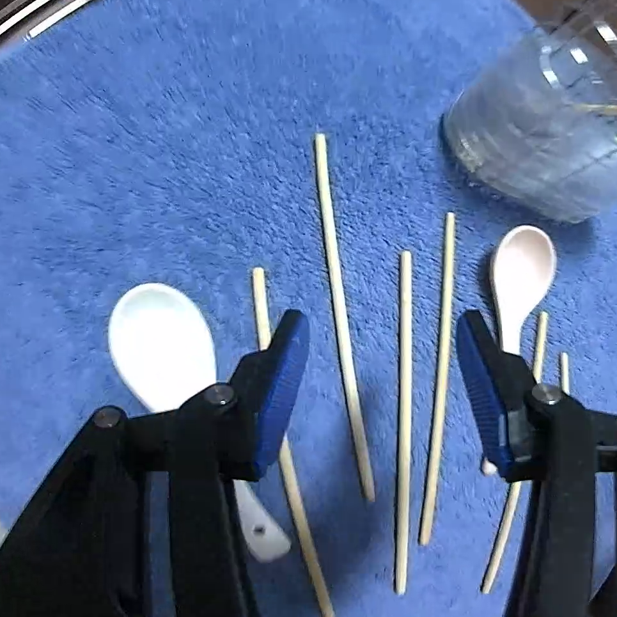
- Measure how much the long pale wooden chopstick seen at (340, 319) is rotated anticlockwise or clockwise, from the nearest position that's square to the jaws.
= 11 degrees anticlockwise.
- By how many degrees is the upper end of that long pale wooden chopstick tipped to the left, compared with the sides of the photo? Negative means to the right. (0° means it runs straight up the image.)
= 8
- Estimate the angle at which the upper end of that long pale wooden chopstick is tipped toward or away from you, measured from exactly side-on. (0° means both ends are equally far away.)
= 6 degrees away.
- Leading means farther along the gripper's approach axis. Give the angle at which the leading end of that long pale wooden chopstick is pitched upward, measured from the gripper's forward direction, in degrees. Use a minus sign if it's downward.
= 56
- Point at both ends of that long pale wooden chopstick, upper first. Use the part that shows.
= (319, 133) and (370, 502)
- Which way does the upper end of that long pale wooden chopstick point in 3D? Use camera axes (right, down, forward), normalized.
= [-0.11, -0.99, 0.12]
